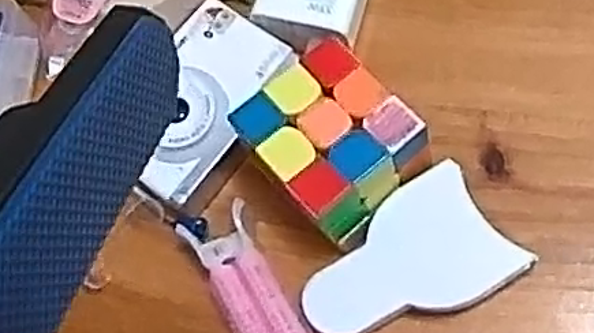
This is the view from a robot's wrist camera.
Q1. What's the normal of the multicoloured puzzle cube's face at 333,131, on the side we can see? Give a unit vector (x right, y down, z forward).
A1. x=-0.19, y=-0.35, z=-0.92

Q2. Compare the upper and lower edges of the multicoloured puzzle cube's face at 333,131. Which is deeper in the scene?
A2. Upper.

